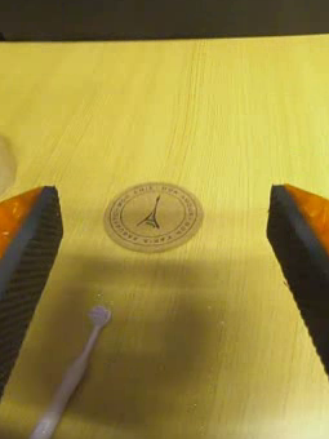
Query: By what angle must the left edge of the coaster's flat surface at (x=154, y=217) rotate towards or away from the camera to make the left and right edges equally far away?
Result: turn it towards the camera by 8 degrees
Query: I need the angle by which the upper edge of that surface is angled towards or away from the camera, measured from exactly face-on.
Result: away from the camera by 32 degrees
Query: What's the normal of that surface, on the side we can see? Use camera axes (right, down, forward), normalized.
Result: [-0.10, -0.52, -0.85]
